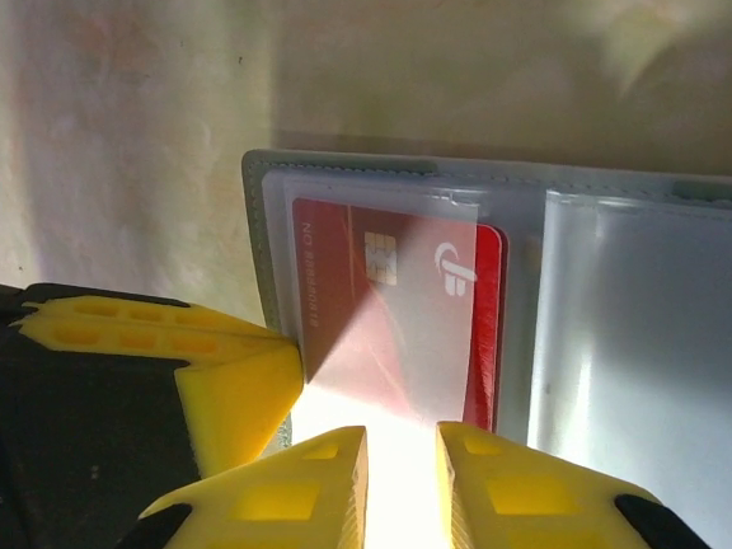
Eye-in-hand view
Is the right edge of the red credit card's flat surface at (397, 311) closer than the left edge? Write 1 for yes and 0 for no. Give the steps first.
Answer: Normal (right, down, forward): x=-0.65, y=0.28, z=-0.71
Result: 1
